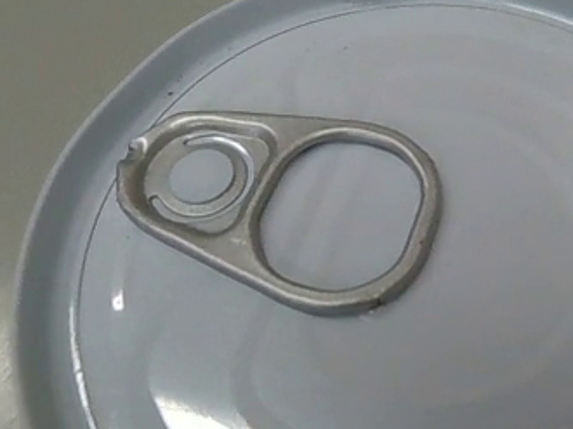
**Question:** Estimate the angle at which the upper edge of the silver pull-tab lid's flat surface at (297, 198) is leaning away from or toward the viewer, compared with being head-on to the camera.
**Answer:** 34 degrees away

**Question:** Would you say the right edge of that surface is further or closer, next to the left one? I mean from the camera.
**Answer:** closer

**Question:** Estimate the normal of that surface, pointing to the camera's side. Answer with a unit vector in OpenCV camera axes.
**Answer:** x=-0.18, y=-0.53, z=-0.83

